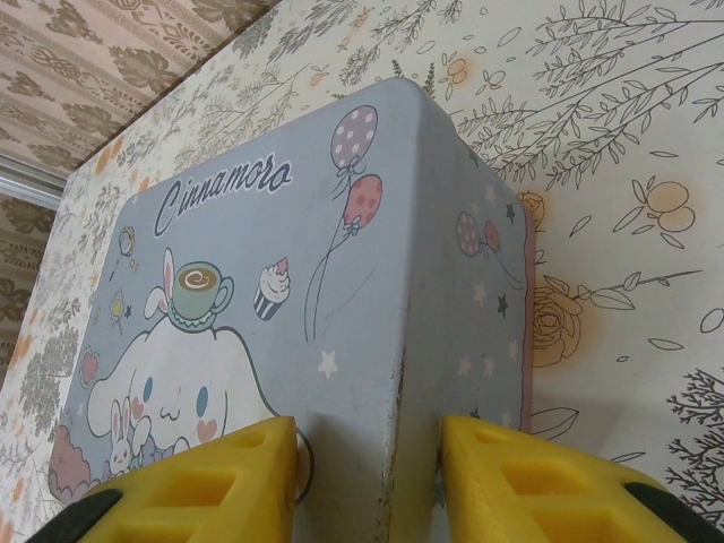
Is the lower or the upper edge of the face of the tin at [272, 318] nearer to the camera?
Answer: lower
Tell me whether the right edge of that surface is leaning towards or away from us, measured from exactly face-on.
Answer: towards
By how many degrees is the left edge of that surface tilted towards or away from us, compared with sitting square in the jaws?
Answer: away by 38°
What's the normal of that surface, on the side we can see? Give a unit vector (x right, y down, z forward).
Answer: (-0.63, -0.26, -0.73)
